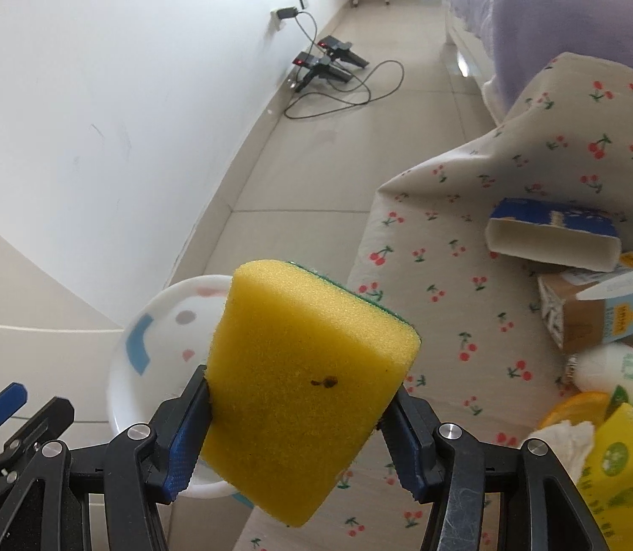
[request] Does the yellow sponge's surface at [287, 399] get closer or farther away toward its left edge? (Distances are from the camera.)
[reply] Farther away.
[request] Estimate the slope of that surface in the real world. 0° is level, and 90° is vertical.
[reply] 32 degrees.
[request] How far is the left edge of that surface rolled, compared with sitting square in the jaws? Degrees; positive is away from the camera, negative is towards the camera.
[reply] 22
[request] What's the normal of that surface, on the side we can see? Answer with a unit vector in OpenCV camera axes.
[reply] (-0.30, 0.04, -0.95)
